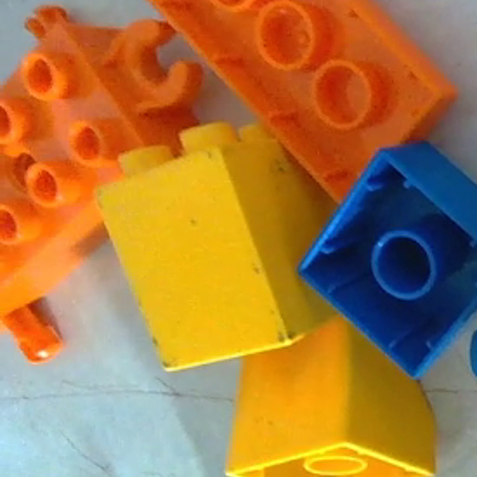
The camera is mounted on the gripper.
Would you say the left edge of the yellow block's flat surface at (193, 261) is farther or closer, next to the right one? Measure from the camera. Farther.
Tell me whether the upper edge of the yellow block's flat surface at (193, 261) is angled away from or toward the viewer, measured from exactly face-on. Toward.
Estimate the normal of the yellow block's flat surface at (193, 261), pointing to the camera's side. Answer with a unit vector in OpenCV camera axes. (-0.61, 0.20, -0.77)
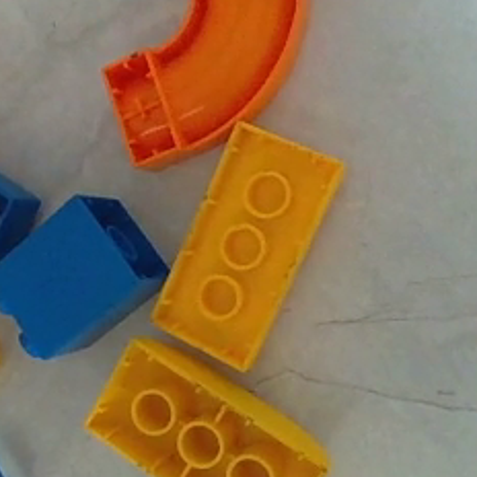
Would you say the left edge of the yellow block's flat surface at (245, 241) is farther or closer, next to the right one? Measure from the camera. Farther.
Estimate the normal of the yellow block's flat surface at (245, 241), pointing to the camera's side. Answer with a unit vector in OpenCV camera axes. (-0.28, -0.01, -0.96)
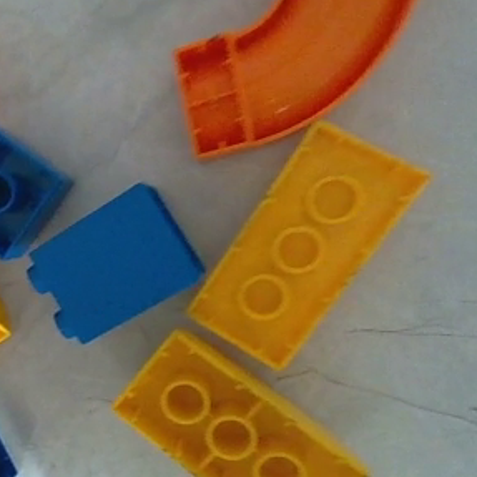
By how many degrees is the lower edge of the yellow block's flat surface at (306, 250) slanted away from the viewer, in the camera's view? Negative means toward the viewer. 2
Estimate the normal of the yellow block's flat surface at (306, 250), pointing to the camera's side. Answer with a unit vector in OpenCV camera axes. (-0.02, 0.01, -1.00)
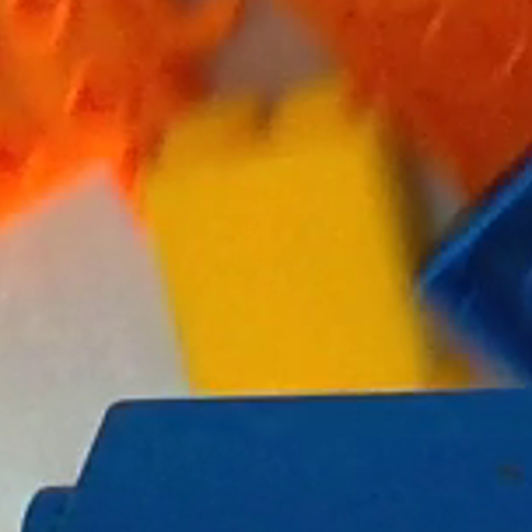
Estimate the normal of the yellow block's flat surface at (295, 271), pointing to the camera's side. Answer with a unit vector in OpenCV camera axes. (-0.21, 0.26, -0.94)
